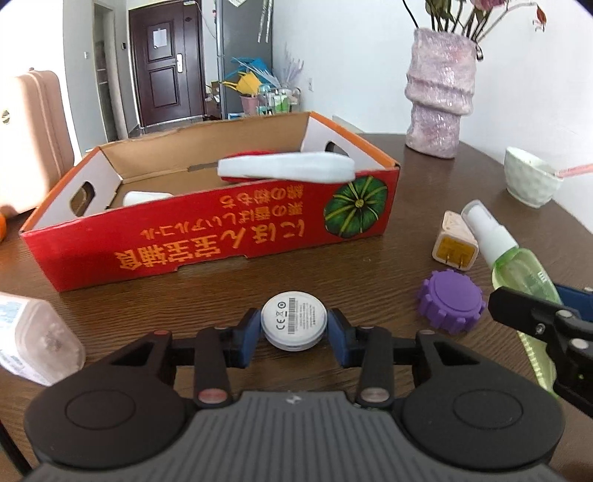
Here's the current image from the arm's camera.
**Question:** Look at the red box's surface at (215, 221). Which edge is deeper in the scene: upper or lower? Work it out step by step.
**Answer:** Normal (right, down, forward): [0.29, 0.64, -0.71]
Result: Lower

